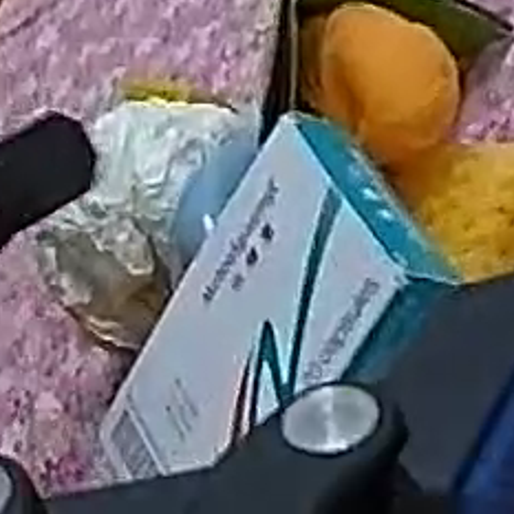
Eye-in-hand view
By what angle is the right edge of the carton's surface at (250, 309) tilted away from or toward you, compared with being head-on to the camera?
50 degrees toward.
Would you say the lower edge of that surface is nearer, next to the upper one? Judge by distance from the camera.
Yes.
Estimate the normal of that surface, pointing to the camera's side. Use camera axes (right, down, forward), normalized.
[-0.75, -0.21, -0.63]
